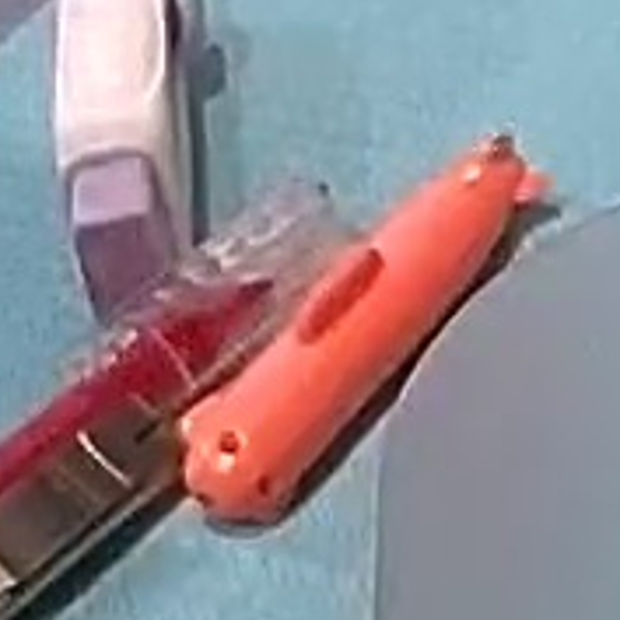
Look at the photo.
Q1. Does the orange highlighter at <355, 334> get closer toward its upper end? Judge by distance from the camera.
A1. No.

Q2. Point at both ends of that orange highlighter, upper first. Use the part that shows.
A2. <520, 154> and <194, 515>

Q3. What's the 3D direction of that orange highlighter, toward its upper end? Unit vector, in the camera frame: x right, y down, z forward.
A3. x=0.58, y=-0.61, z=0.54

